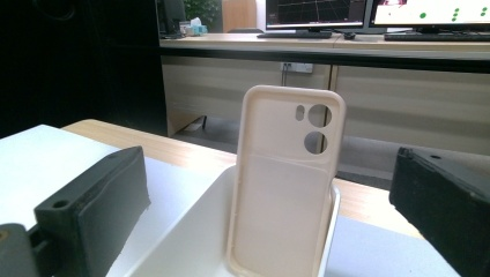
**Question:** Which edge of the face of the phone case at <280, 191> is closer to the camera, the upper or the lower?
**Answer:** upper

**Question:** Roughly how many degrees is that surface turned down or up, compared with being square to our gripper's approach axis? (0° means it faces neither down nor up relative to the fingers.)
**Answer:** up by 11 degrees

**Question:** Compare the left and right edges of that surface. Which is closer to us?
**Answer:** right

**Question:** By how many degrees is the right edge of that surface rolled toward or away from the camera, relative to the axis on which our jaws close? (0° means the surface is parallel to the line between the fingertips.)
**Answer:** toward by 24 degrees

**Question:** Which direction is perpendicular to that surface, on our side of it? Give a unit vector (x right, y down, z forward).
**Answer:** (-0.39, 0.10, -0.91)

